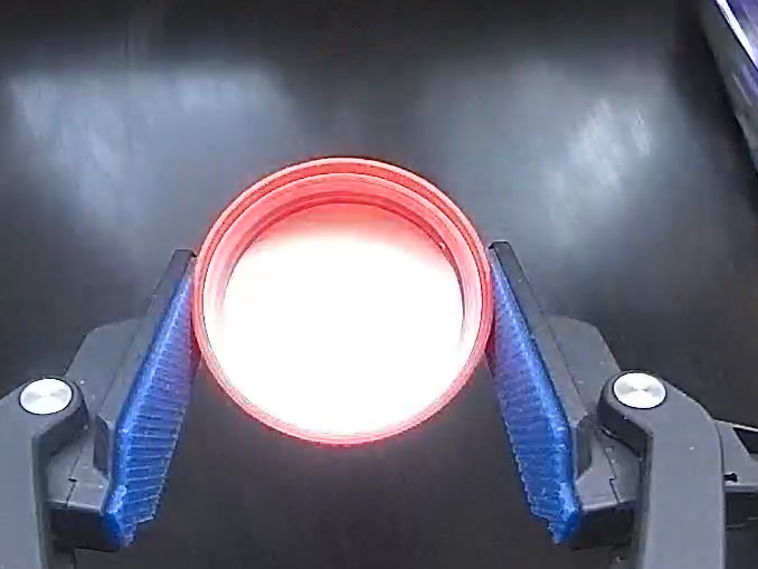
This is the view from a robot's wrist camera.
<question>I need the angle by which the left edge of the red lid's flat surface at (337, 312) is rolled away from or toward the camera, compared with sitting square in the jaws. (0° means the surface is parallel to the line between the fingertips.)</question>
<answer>away by 4 degrees</answer>
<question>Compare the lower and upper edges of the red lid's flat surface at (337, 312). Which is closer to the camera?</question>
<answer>lower</answer>
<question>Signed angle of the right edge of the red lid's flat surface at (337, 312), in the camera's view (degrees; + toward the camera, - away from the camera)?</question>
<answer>3</answer>
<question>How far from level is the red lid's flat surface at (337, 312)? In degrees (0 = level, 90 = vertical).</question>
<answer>5 degrees</answer>
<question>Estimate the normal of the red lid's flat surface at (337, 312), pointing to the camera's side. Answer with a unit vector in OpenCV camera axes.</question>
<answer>[0.00, -0.33, -0.94]</answer>
